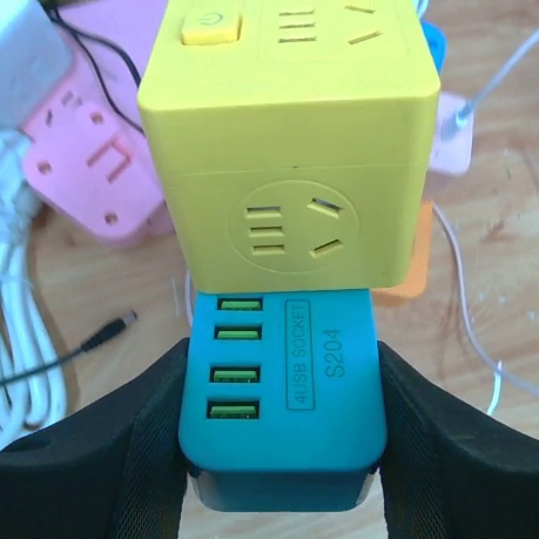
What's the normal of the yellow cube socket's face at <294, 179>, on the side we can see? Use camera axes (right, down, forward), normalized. [-0.02, 0.75, -0.66]
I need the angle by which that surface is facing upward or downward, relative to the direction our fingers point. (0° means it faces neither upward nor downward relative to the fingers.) downward by 1°
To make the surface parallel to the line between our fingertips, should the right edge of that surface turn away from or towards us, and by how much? turn it towards us by 2°
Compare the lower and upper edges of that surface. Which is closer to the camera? the upper edge
